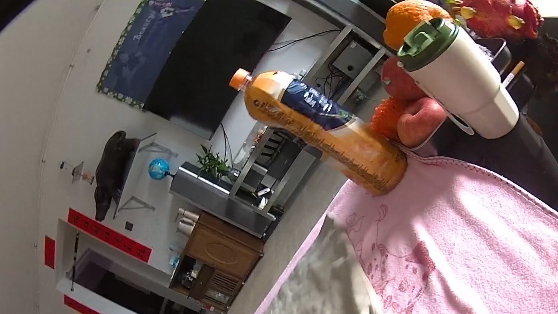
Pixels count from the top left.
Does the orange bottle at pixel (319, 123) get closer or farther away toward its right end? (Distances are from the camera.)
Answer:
farther away
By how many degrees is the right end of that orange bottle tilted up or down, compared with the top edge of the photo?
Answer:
33 deg down
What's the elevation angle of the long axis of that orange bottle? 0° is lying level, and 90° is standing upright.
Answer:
87 deg
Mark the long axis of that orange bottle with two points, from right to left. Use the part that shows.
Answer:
(400, 180) and (234, 74)
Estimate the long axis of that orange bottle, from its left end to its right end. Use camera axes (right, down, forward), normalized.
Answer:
[0.85, 0.51, 0.09]
